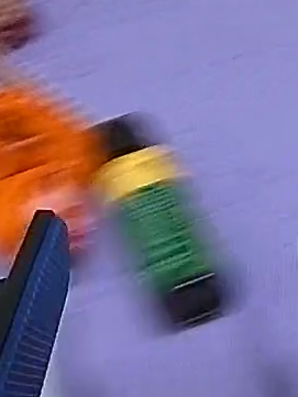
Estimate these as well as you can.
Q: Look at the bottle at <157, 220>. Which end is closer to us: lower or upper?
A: lower
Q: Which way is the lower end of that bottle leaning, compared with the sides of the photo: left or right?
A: right
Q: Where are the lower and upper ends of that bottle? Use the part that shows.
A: <202, 320> and <114, 118>
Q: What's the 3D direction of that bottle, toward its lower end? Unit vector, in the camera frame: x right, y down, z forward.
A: [0.31, 0.73, -0.61]
